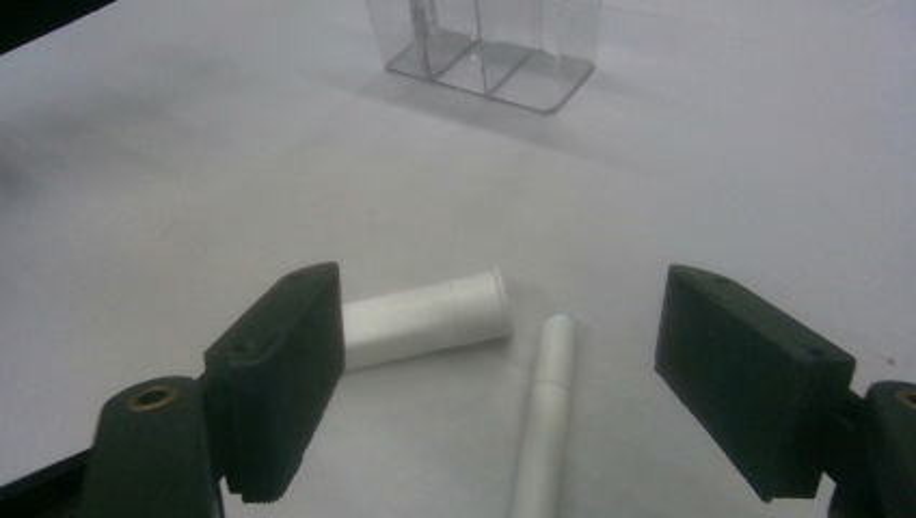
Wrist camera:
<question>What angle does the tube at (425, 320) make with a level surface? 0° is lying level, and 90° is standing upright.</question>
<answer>2 degrees</answer>
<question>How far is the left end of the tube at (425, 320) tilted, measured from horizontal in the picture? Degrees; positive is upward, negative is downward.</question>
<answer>-11</answer>
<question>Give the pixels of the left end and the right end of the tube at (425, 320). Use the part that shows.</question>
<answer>(340, 338) and (507, 304)</answer>
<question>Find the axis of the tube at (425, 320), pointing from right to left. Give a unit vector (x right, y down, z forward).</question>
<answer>[-0.98, 0.21, 0.05]</answer>
